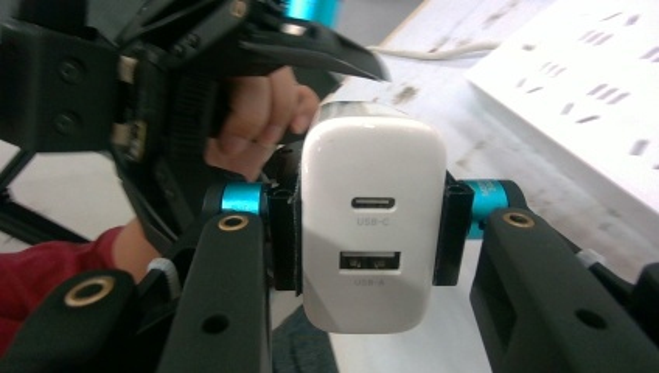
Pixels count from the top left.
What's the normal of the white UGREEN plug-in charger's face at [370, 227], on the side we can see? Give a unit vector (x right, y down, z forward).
(0.00, 0.28, -0.96)
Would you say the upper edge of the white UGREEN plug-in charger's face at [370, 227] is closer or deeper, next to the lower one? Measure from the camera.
closer
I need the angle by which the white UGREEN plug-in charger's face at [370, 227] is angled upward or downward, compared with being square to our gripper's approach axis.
upward by 2 deg
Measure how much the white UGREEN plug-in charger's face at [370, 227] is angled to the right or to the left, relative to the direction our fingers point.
0 deg
